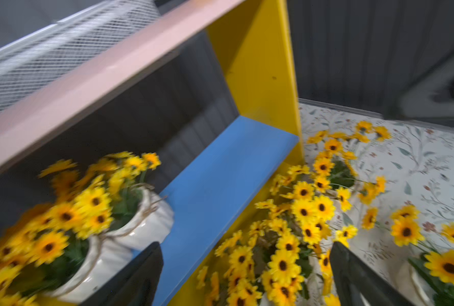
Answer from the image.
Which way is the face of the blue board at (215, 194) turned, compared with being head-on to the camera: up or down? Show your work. Normal (right, down, forward): x=-0.38, y=-0.64, z=-0.67
Result: Up.
